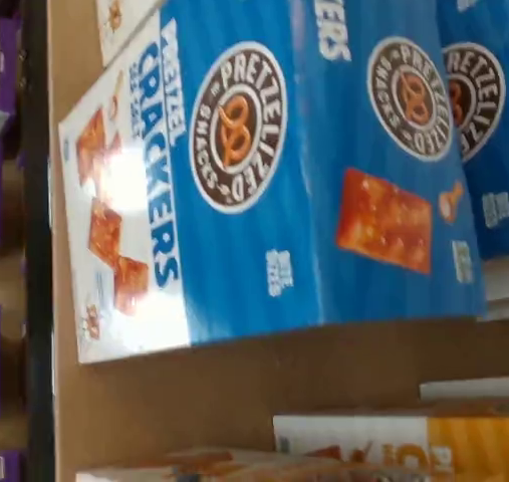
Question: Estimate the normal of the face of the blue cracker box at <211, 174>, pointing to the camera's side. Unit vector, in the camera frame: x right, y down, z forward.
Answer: (-0.81, -0.04, -0.59)

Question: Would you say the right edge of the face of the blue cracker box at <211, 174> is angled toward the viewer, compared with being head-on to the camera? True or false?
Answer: True

